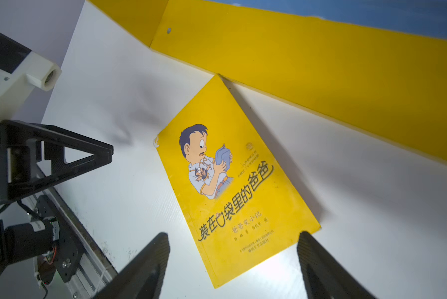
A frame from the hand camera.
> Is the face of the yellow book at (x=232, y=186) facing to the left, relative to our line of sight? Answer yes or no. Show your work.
Normal (right, down, forward): (-0.45, -0.10, -0.89)
Result: yes
